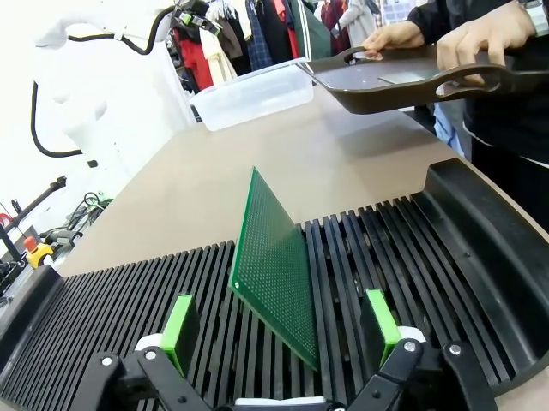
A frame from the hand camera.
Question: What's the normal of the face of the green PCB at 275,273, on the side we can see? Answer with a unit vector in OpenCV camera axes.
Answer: x=0.84, y=-0.47, z=-0.26

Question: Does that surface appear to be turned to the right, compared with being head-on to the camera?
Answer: Yes

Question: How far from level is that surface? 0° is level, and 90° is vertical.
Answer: 74 degrees

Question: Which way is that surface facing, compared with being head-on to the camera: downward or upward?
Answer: Upward

